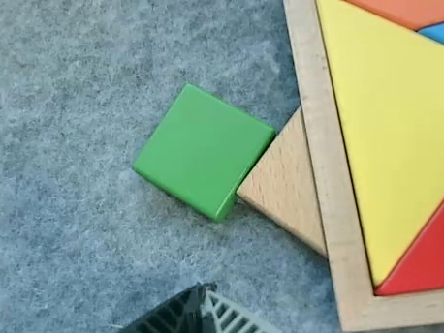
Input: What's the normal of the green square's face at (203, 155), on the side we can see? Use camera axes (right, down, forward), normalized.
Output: x=-0.20, y=-0.32, z=-0.93
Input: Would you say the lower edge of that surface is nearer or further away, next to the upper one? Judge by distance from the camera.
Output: nearer
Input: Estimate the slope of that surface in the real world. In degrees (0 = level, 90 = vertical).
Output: 3 degrees
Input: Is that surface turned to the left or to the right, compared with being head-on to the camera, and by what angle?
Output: 15 degrees left
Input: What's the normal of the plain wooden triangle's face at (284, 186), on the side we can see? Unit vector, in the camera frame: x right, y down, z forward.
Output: x=-0.21, y=-0.29, z=-0.93
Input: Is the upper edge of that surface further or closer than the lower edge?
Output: further
